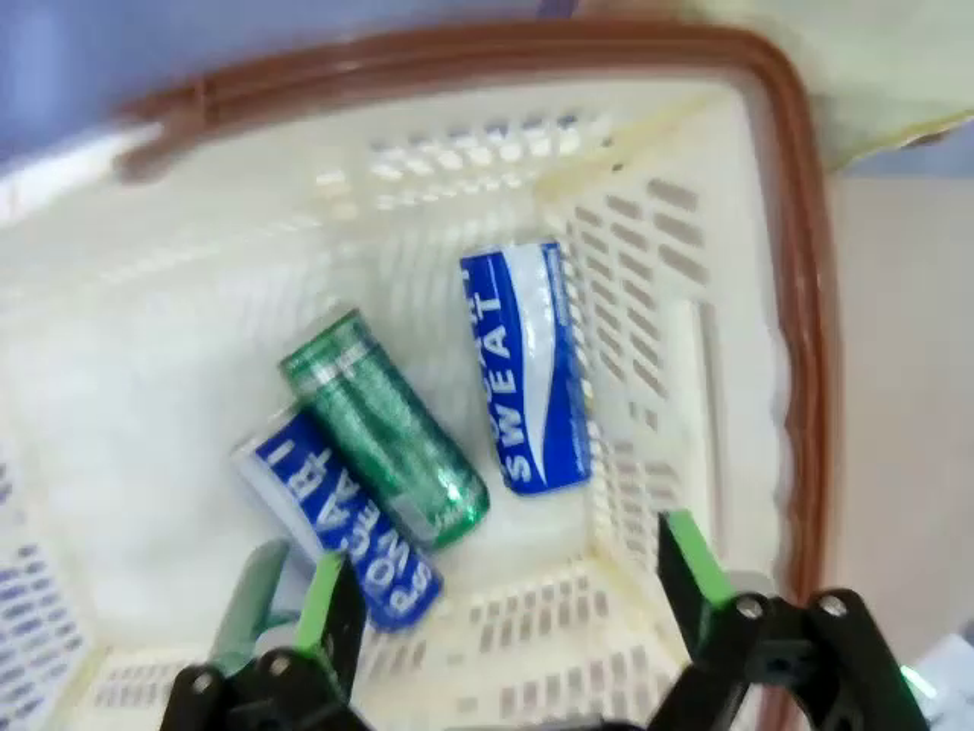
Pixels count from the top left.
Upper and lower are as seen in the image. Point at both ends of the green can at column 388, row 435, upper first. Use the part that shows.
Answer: column 317, row 332 and column 463, row 535
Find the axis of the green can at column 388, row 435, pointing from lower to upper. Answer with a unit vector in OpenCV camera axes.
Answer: [-0.53, -0.82, -0.23]
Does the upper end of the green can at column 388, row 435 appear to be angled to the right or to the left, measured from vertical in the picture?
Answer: Left
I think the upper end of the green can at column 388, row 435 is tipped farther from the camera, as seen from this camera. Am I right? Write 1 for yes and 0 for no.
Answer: 0
